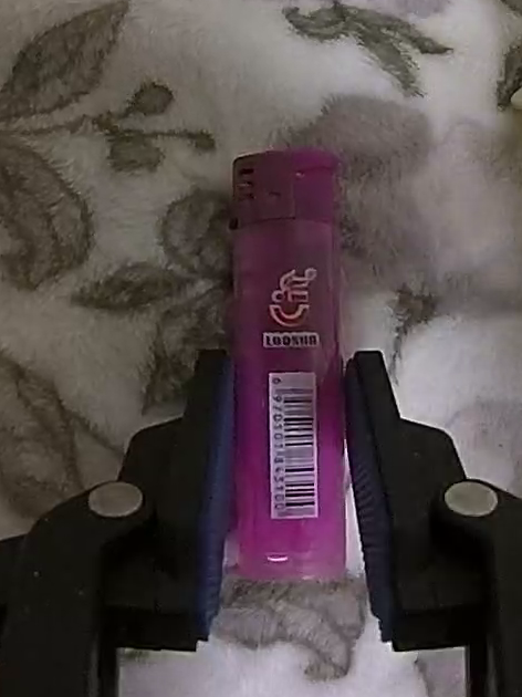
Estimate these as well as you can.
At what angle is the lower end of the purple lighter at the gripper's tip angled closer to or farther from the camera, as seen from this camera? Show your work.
Ends: lower (289, 579); upper (284, 149)
Axis, upper to lower (right, down, forward): (0.00, 0.99, -0.13)
Result: Closer to the camera by 7°

